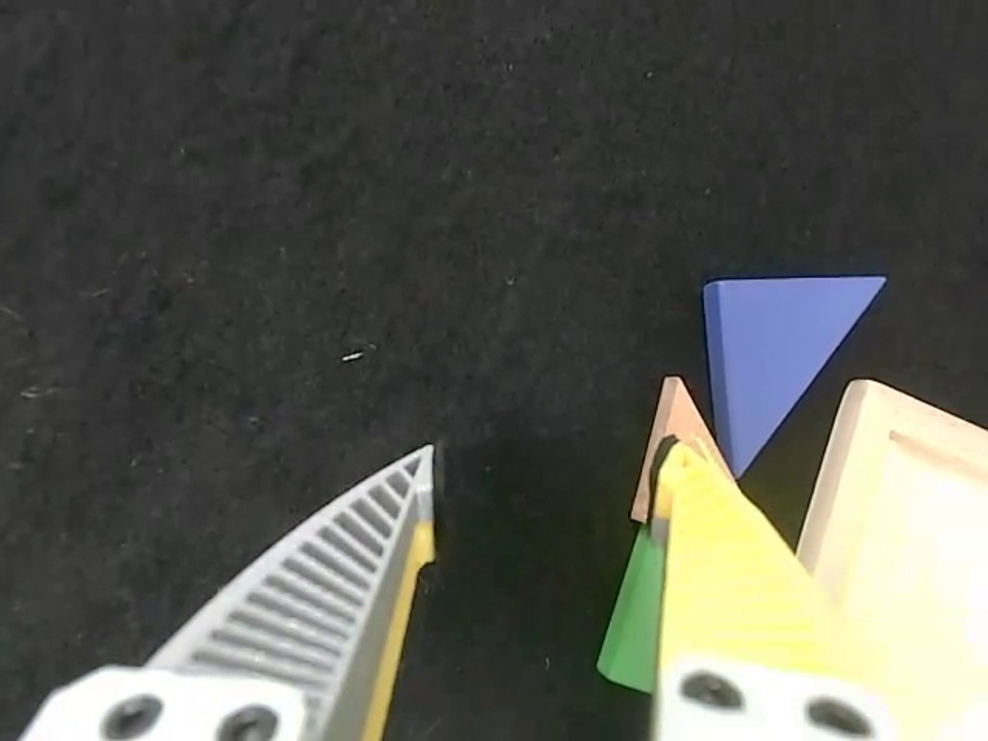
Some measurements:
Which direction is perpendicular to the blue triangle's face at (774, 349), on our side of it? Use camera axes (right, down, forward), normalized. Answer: x=0.20, y=-0.05, z=-0.98
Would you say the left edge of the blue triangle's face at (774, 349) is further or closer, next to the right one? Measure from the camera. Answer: Closer
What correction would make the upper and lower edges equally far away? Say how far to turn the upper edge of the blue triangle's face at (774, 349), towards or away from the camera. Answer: Turn it 5 degrees towards the camera
